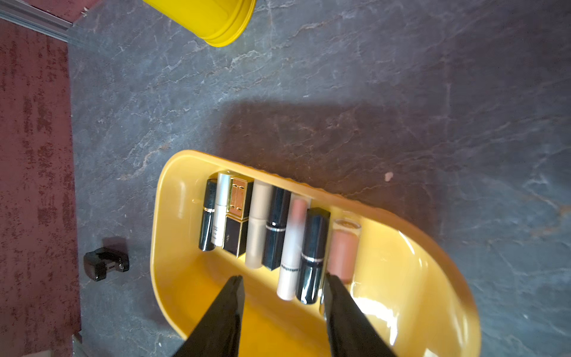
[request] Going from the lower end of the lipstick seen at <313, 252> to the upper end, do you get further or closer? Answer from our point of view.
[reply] closer
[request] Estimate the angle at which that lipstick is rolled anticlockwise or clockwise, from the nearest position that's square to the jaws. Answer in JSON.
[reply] {"direction": "clockwise", "degrees": 7}
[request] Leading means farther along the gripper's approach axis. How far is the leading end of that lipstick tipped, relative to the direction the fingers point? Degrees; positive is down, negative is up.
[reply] -70
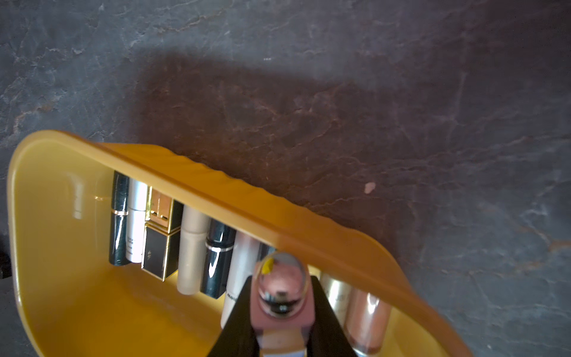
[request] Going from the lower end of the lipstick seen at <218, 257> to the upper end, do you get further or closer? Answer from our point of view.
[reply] closer
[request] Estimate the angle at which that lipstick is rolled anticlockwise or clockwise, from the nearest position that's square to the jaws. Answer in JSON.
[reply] {"direction": "clockwise", "degrees": 13}
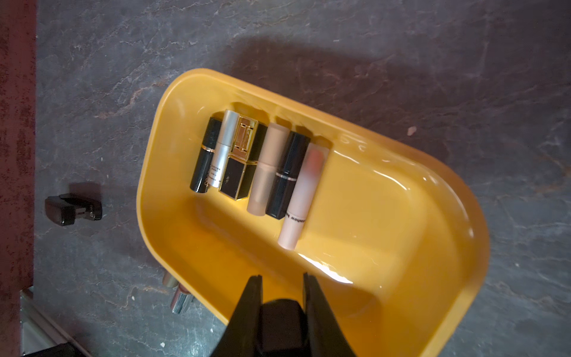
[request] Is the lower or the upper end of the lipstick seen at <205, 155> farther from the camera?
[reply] lower
